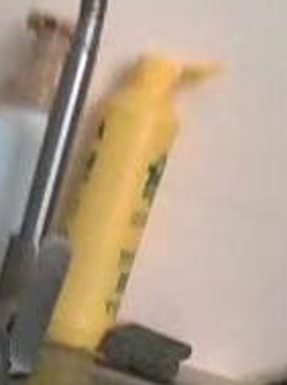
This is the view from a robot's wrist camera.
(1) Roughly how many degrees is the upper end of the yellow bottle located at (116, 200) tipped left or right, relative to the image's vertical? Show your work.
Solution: Ends: upper (162, 49); lower (71, 347)
Result: right by 17 degrees
